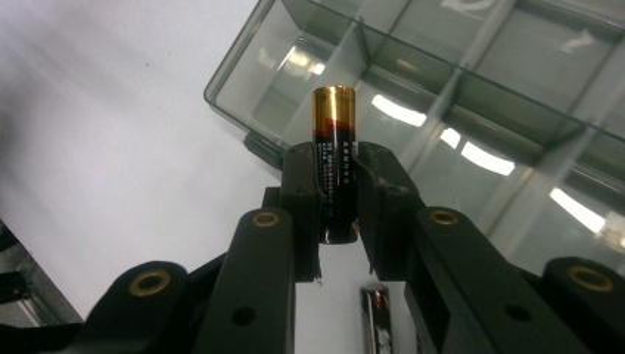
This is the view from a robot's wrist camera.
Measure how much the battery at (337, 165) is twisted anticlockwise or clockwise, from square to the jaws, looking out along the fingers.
Anticlockwise by 4°

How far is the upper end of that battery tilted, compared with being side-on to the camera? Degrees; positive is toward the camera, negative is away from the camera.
5

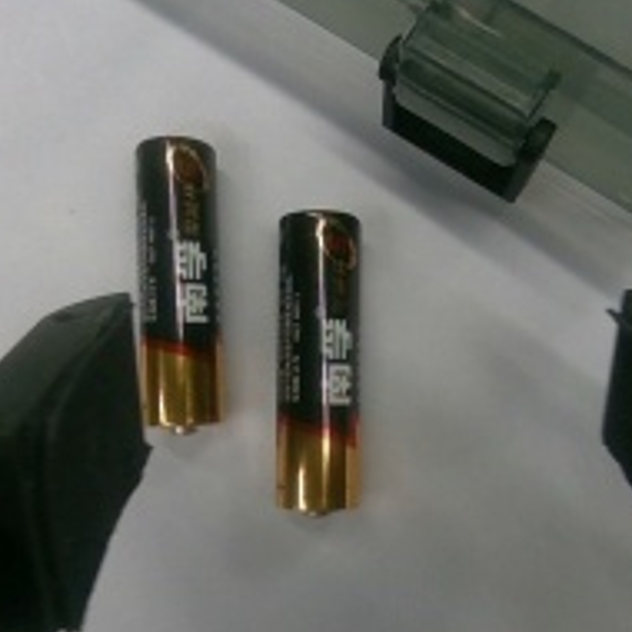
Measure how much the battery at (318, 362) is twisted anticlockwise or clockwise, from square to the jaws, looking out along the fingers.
Clockwise by 1°

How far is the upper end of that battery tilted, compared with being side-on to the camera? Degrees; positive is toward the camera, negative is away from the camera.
-1

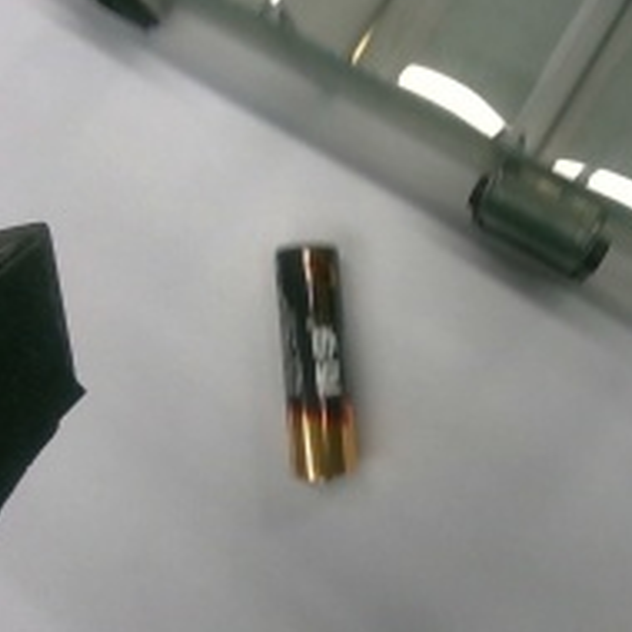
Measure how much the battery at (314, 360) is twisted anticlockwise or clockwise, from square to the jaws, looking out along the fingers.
Anticlockwise by 6°

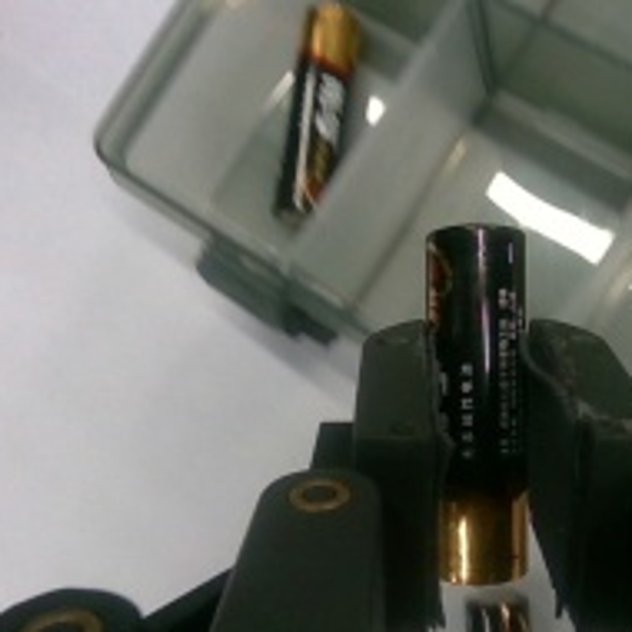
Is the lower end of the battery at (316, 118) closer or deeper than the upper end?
Closer

